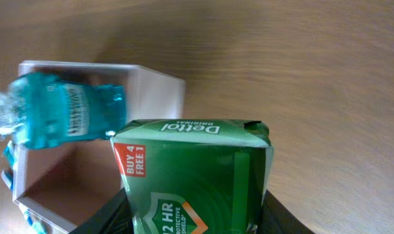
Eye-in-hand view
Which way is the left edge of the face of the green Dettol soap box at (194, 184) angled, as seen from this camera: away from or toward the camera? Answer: Away.
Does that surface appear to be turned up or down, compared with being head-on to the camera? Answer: Down.
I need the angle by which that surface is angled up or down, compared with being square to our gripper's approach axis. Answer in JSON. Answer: {"direction": "up", "degrees": 8}
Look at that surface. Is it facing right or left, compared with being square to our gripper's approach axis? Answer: Left.
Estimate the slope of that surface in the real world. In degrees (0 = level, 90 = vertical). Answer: 22°.
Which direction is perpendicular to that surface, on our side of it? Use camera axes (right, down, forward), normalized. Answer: (-0.15, 0.27, -0.95)
